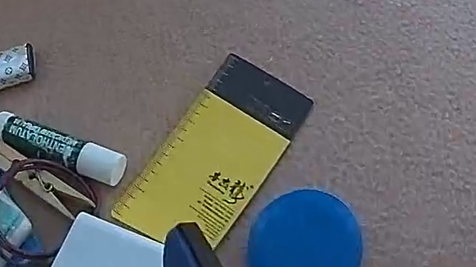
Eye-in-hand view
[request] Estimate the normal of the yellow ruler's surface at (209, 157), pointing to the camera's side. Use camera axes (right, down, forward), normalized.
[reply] [-0.04, -0.39, -0.92]
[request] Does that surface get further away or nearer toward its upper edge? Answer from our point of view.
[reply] Further away.
